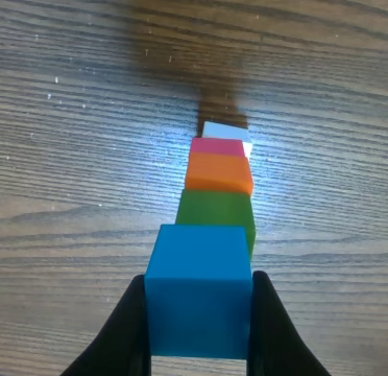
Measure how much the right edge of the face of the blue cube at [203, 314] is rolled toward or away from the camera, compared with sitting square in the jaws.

3 degrees toward

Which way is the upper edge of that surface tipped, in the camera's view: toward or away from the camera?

Toward

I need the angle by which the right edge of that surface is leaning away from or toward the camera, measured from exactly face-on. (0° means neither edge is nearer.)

2 degrees toward

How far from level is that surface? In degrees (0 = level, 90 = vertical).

11 degrees

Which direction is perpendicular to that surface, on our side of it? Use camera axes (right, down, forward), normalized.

[-0.05, 0.24, -0.97]

